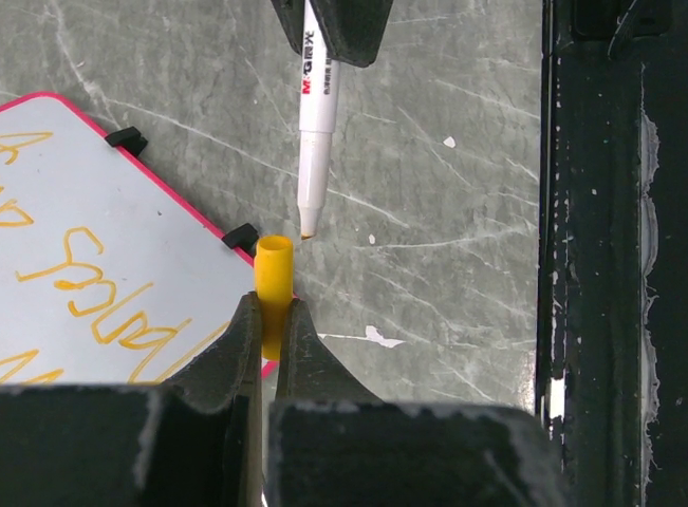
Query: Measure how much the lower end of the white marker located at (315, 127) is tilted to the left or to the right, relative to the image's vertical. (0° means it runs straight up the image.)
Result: 2° to the left
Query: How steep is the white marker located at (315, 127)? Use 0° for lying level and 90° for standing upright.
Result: 27°
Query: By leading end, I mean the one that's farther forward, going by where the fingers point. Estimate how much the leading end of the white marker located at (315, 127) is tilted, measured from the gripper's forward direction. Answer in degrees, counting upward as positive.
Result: 60
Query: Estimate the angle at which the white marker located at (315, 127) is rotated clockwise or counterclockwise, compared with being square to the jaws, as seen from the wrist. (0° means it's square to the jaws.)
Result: 1° clockwise
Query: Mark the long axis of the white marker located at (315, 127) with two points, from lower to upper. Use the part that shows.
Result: (311, 238) and (320, 0)
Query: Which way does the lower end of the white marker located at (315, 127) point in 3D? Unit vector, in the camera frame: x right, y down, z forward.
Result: [-0.06, 0.94, 0.34]
